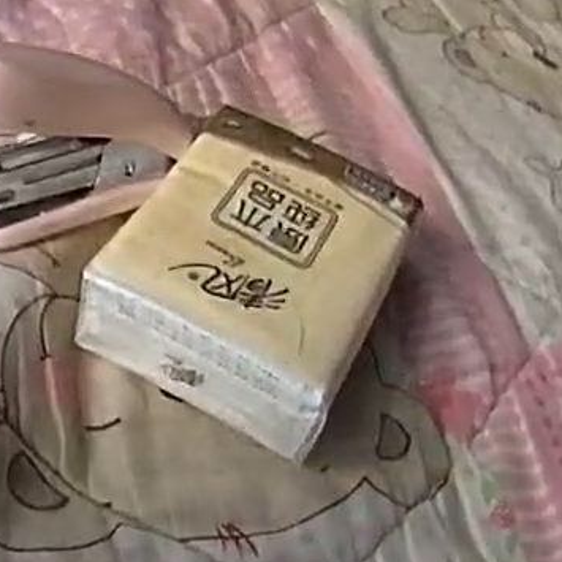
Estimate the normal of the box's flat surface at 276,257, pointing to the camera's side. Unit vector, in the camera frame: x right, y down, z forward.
x=0.21, y=-0.69, z=-0.69

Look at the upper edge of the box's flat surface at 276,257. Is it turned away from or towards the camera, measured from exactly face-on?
Away

